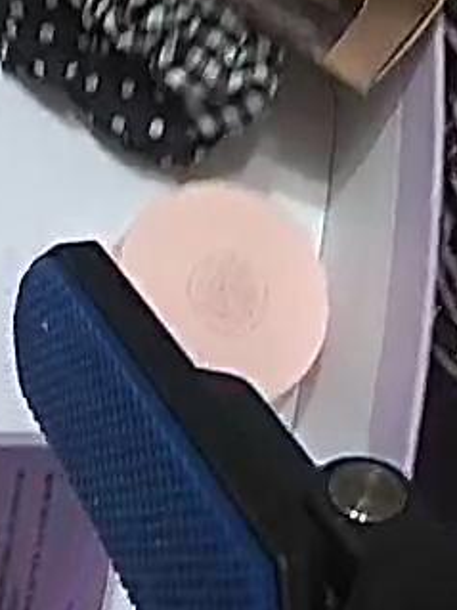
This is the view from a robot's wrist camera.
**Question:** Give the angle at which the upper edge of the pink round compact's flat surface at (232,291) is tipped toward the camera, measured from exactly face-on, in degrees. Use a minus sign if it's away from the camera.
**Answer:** -23

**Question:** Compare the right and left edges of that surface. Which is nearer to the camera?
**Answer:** left

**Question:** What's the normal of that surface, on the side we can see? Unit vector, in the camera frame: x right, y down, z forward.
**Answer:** (0.39, -0.35, -0.85)

